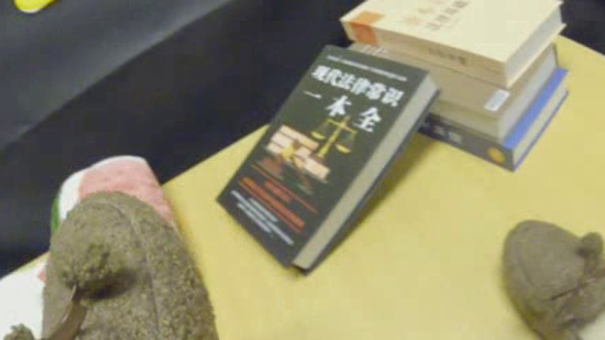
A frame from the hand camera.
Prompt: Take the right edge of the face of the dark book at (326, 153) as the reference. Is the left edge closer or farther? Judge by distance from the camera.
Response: farther

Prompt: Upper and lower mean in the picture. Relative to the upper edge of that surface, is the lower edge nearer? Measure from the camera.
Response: yes

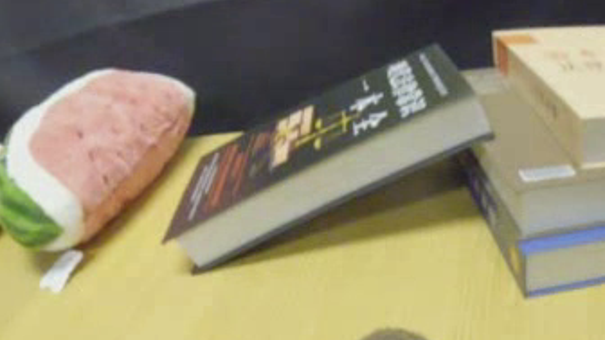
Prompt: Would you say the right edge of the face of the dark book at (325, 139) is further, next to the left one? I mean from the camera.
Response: no

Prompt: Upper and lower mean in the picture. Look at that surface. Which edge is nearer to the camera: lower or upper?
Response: lower

